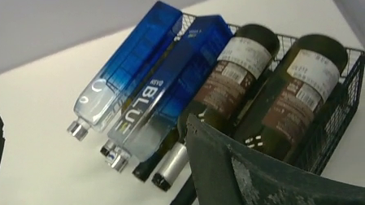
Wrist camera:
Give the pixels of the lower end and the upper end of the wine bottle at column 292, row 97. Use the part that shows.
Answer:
column 258, row 153 and column 328, row 37
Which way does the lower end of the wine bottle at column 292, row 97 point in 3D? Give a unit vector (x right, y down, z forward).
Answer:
[-0.54, 0.78, -0.31]
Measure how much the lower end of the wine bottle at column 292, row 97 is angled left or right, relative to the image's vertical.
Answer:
31° left
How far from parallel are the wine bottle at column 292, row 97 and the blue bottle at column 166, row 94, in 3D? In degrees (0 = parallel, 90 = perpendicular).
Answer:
1°
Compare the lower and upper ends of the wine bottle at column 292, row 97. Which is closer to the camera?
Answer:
The lower end
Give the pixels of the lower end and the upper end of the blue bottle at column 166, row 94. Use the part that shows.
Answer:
column 112, row 166 and column 223, row 18
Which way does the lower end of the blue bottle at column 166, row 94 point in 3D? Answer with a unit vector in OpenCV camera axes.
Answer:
[-0.55, 0.77, -0.33]
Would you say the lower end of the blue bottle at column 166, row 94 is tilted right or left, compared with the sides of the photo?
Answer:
Left
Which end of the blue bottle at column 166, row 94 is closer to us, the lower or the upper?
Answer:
The lower end
